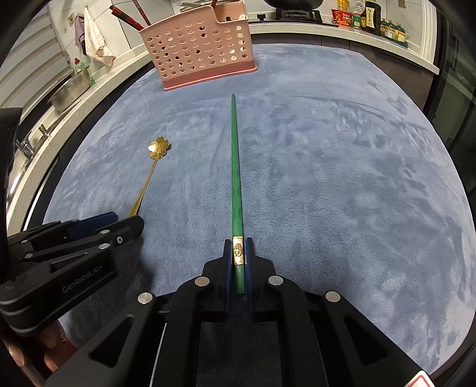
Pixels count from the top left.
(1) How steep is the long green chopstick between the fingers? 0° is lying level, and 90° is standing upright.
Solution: 2°
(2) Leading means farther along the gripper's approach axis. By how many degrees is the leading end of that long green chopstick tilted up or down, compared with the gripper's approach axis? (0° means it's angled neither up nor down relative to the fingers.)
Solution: up by 43°
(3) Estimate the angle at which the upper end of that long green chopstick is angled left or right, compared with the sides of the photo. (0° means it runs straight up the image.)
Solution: left by 2°
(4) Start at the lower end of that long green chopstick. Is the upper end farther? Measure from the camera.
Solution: yes
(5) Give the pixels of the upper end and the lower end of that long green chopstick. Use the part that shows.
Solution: (233, 94) and (240, 295)
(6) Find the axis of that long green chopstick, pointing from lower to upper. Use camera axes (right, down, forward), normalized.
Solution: x=-0.03, y=-0.82, z=0.57
